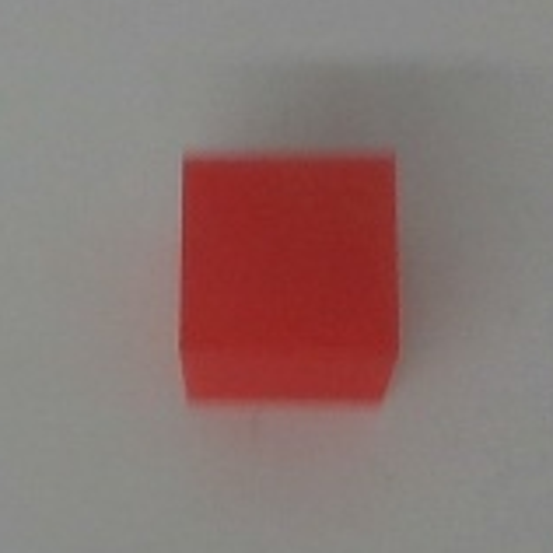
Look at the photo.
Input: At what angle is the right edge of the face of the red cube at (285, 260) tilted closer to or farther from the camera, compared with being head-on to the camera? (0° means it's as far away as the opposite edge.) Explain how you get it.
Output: Normal (right, down, forward): x=0.00, y=-0.32, z=-0.95
Result: Farther by 1°
